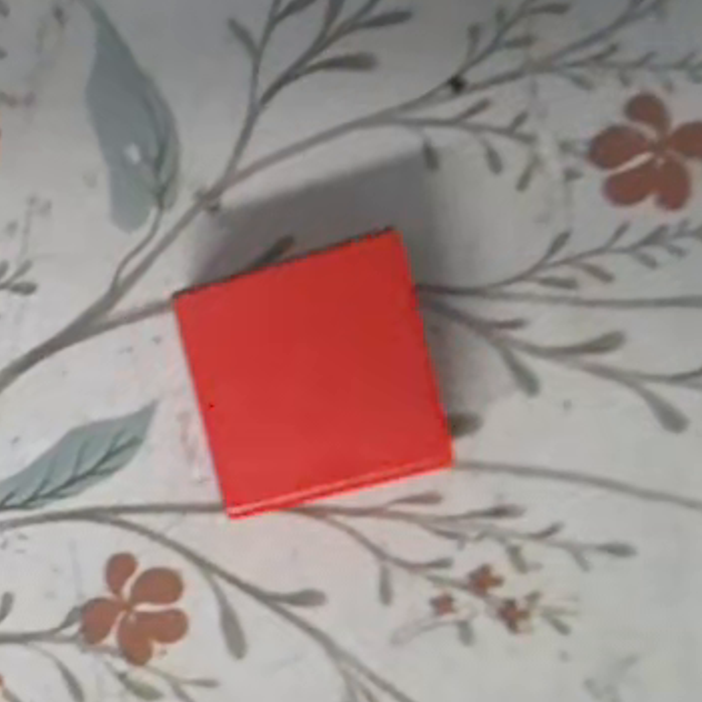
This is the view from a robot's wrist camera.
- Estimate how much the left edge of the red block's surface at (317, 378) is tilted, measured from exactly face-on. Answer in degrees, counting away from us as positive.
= 5
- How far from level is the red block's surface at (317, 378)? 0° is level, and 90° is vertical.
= 2 degrees
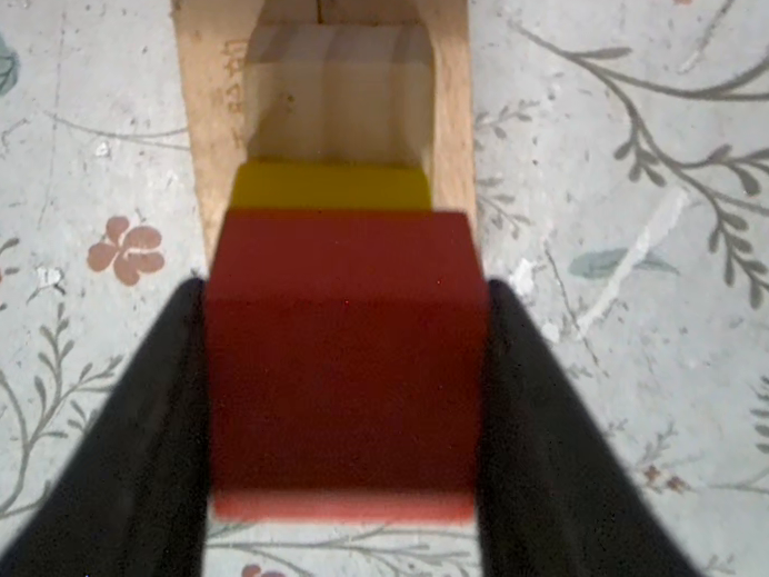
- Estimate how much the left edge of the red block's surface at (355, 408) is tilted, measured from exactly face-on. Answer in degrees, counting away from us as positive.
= -2
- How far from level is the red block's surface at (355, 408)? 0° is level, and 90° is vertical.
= 9 degrees
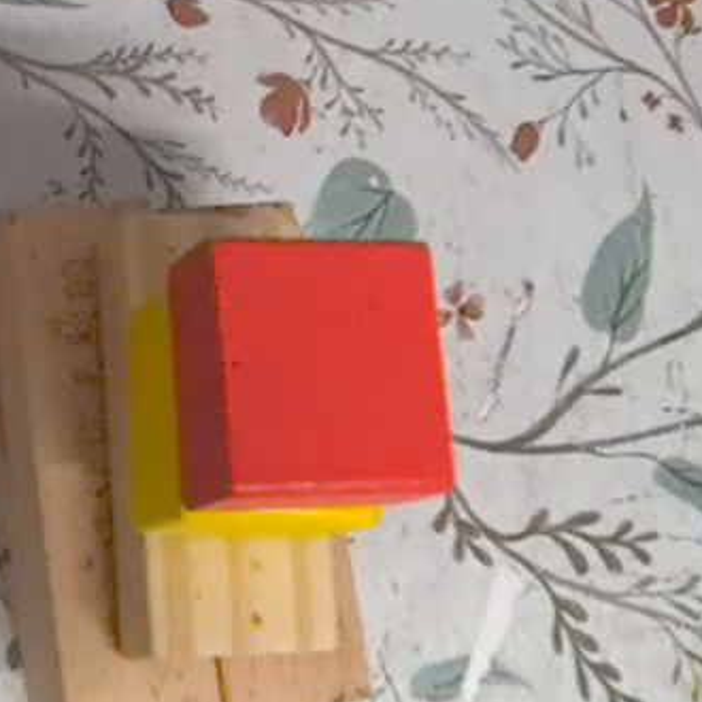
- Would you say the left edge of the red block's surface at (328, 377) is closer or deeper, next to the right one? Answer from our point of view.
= Closer
